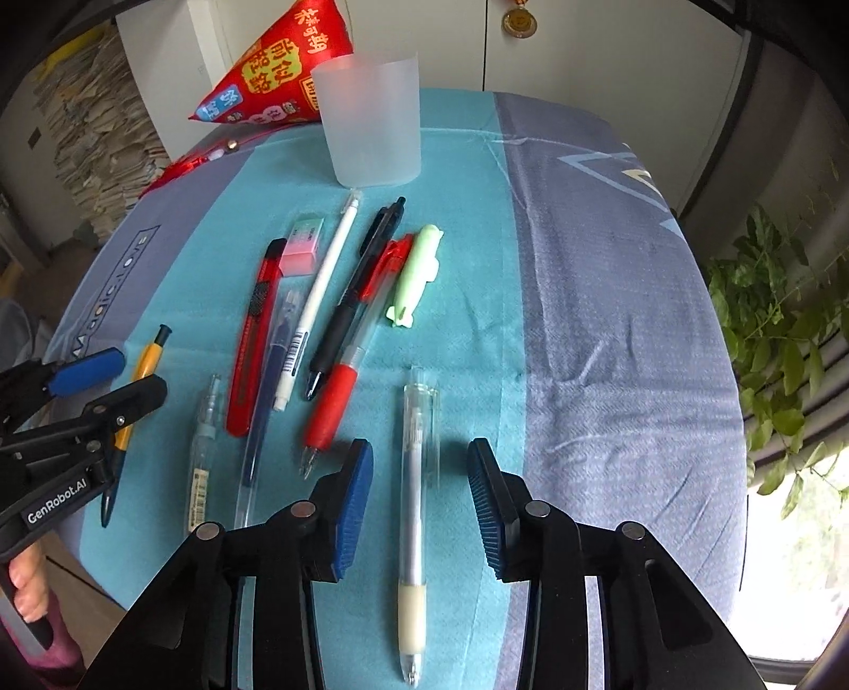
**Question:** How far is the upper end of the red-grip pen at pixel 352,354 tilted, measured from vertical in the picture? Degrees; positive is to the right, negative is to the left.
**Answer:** 22

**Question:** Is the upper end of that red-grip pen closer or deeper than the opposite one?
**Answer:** Deeper

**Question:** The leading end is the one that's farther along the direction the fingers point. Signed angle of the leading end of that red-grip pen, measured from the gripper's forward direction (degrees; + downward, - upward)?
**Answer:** -47

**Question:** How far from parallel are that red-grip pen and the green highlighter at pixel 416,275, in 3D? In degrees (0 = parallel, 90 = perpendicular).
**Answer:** 4°

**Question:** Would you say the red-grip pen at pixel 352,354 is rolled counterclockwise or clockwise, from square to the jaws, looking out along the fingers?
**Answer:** CW

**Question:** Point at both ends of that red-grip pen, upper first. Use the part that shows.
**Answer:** 406,232 and 306,478

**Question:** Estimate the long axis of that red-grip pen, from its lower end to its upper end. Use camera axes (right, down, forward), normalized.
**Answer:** x=0.25, y=-0.83, z=0.50

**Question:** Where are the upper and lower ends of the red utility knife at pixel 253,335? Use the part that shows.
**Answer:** 280,237 and 237,436

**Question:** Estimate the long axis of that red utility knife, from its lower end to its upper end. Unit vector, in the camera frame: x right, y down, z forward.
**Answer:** x=-0.05, y=-0.88, z=0.48

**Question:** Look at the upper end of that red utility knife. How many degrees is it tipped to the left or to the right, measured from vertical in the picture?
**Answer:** 12° right

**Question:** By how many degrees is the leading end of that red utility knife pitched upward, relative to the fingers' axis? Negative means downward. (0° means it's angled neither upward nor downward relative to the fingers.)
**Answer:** 50

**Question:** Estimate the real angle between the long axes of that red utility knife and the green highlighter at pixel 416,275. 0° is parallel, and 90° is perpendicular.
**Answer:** 19°

